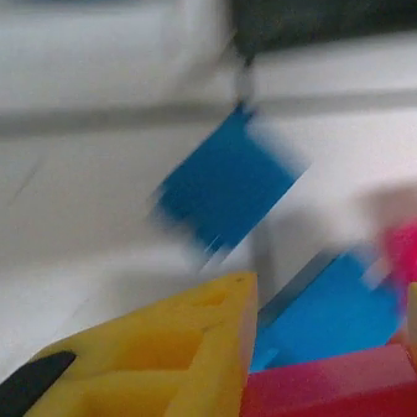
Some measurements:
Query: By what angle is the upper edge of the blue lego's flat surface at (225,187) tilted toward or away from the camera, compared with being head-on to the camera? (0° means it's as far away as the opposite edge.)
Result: Away by 6°.
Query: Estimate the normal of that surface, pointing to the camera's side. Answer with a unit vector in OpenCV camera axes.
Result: x=0.01, y=-0.06, z=-1.00
